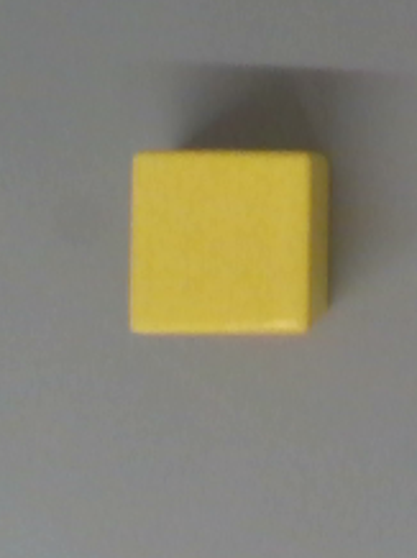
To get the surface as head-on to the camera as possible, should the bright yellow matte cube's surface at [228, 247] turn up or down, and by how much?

turn it 1° up

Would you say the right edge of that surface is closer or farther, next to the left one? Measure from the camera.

closer

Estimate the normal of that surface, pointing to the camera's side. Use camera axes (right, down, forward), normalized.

x=-0.16, y=0.04, z=-0.99

